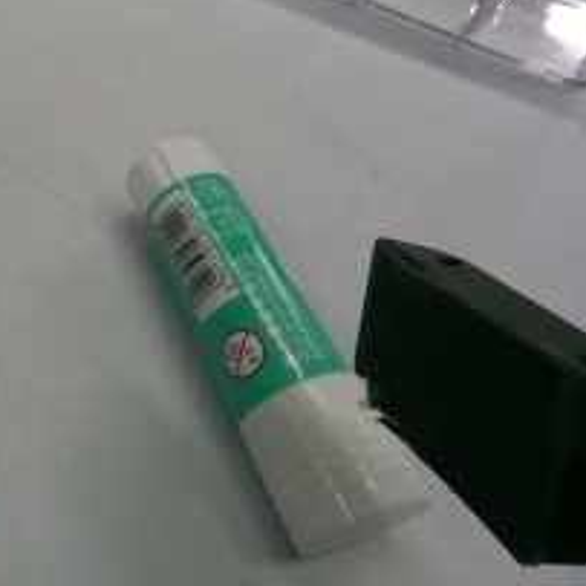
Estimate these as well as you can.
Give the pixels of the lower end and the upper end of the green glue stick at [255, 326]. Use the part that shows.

[370, 536] and [157, 147]

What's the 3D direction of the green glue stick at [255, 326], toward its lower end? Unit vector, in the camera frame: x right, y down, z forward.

(0.45, 0.80, -0.39)

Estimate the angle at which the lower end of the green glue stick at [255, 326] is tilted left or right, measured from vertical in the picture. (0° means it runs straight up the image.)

Right by 29 degrees

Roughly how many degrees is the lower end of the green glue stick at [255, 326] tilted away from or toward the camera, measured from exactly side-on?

Toward the camera by 25 degrees

